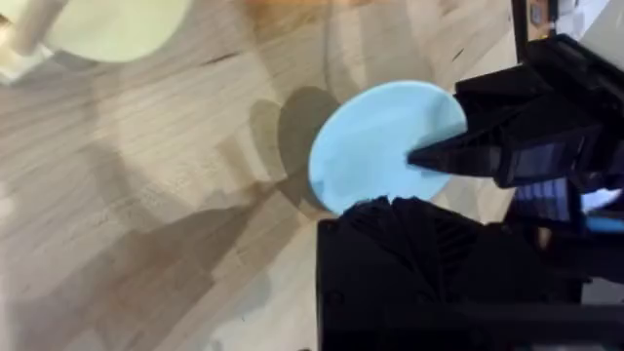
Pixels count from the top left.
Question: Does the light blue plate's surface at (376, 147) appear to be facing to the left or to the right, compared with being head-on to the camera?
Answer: Right

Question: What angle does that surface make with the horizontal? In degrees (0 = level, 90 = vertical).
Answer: 48°

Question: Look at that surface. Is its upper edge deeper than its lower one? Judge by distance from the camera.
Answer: No

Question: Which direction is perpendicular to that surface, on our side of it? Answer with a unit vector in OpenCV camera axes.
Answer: x=0.20, y=0.64, z=-0.74

